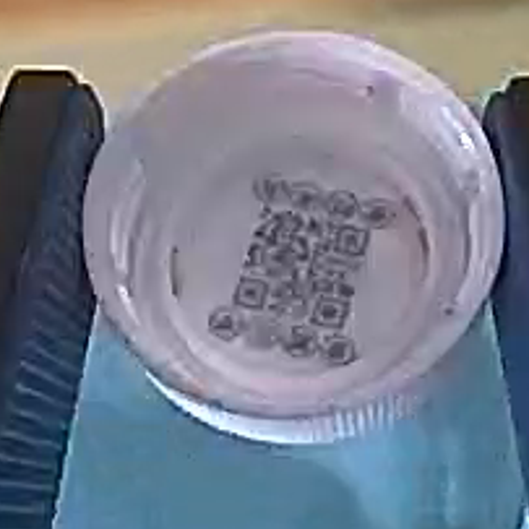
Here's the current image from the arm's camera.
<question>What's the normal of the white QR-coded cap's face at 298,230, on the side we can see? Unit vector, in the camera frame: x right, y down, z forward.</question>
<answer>x=-0.02, y=-0.15, z=-0.99</answer>
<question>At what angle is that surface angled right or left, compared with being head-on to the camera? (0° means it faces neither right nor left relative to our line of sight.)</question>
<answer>0 deg</answer>
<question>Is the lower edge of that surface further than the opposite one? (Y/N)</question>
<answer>N</answer>
